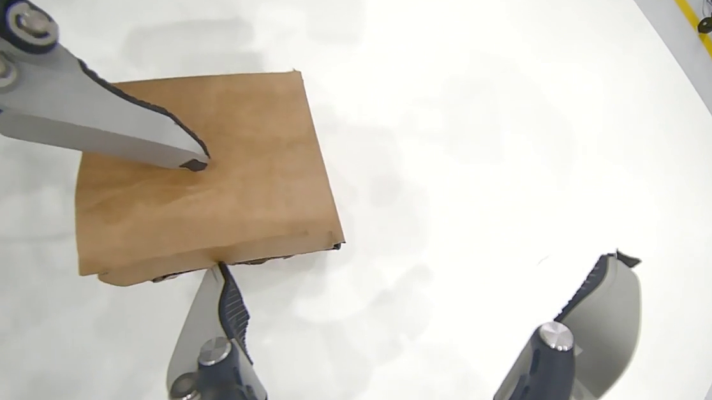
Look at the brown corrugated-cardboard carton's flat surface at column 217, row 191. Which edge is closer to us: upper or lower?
The lower edge
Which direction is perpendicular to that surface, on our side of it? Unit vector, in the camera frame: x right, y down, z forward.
x=0.10, y=-0.40, z=-0.91
